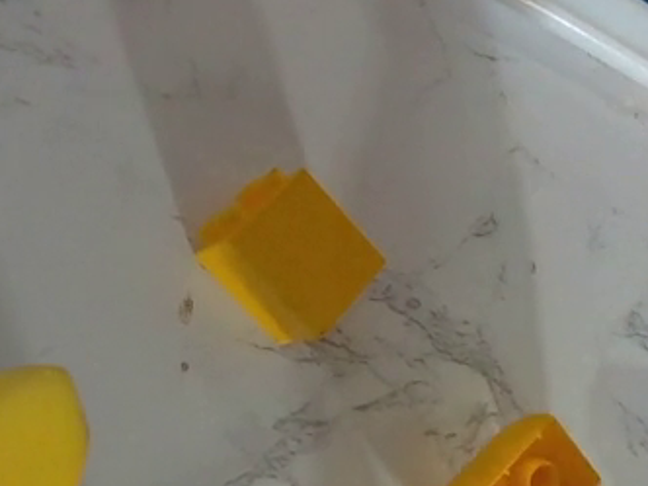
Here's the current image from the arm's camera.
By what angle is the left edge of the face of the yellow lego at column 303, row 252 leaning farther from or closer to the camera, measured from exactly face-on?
Closer by 21 degrees.
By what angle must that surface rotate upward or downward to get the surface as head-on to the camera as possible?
Turn it down by 7 degrees.
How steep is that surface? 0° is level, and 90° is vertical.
3 degrees.
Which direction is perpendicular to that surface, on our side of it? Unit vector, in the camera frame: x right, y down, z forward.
x=0.38, y=-0.13, z=-0.91
